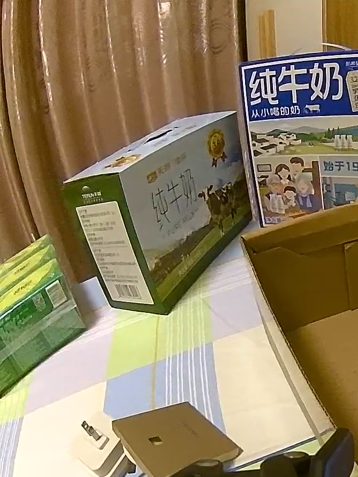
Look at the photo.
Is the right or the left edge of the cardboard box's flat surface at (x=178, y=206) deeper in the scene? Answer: The right edge.
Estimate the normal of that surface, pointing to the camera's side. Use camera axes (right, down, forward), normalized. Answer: x=0.76, y=0.01, z=-0.65
